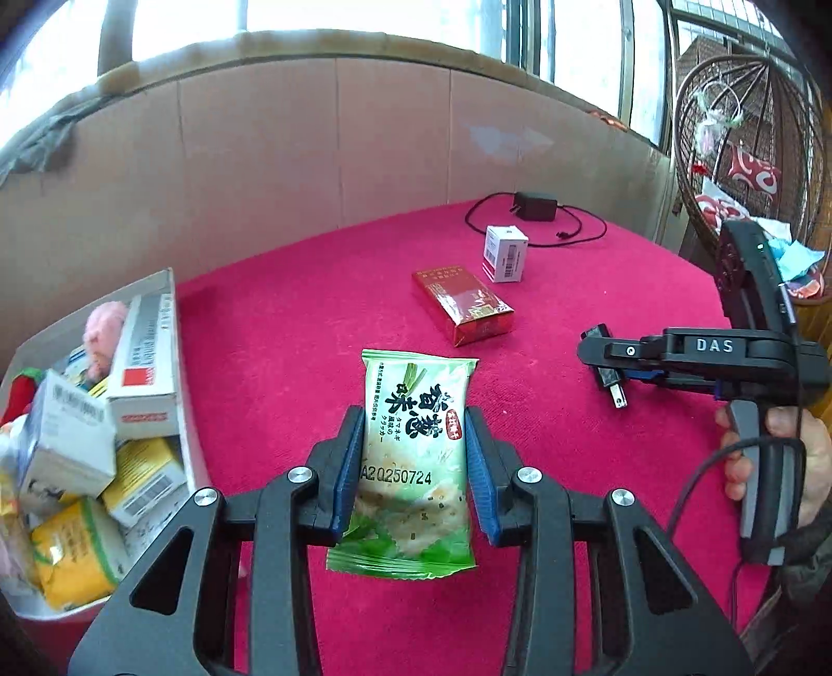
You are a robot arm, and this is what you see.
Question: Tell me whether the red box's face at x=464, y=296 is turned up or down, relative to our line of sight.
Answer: up

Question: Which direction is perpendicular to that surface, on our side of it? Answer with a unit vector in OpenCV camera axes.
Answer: [0.03, -0.76, -0.64]

